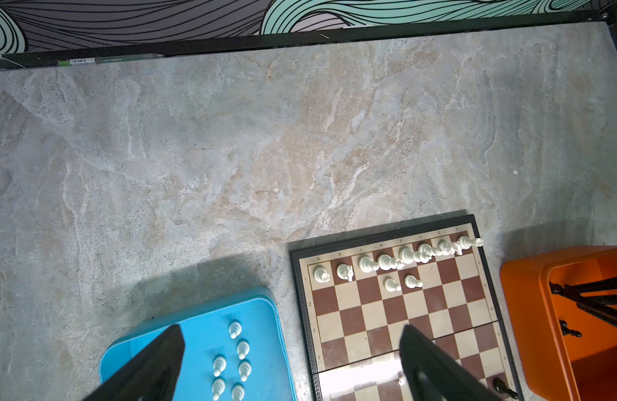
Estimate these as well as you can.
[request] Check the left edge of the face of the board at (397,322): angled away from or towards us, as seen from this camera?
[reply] Towards
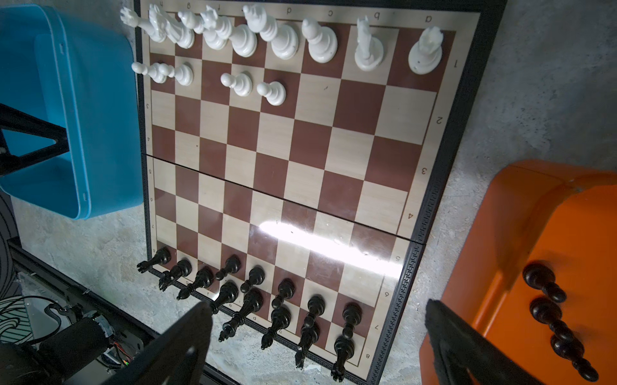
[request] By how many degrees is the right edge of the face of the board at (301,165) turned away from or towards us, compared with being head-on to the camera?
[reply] 24° towards
